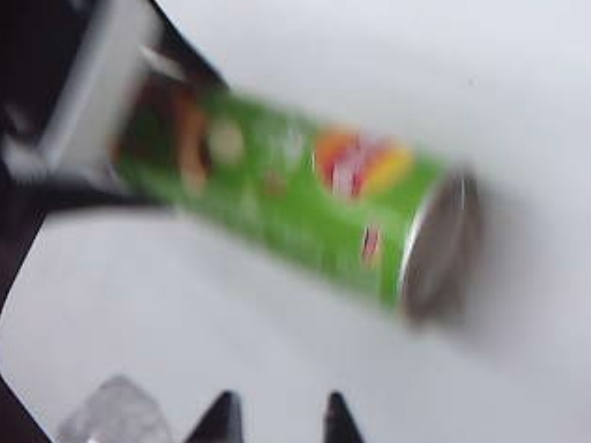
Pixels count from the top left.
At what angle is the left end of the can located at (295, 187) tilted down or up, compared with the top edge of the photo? Up by 22°
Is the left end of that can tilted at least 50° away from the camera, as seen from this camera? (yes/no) No
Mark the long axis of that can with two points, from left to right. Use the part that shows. (128, 120) and (460, 255)
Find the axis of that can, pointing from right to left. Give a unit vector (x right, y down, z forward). (-0.78, -0.34, 0.52)
